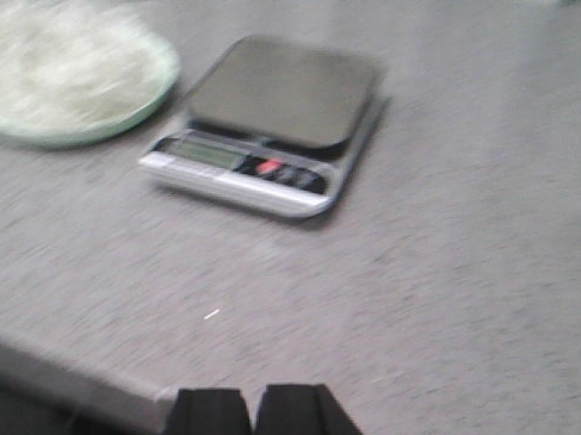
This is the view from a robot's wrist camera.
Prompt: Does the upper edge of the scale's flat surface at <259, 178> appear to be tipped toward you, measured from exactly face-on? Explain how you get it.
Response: Normal (right, down, forward): x=0.04, y=-0.68, z=-0.73
Result: No.

